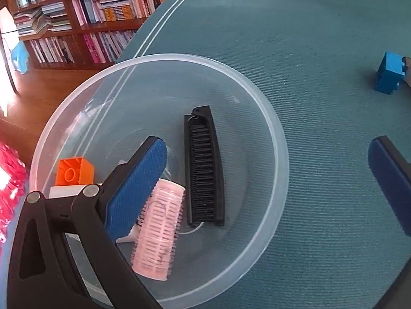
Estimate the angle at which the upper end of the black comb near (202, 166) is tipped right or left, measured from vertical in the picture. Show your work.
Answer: Ends: upper (199, 105); lower (207, 226)
Result: left by 4°
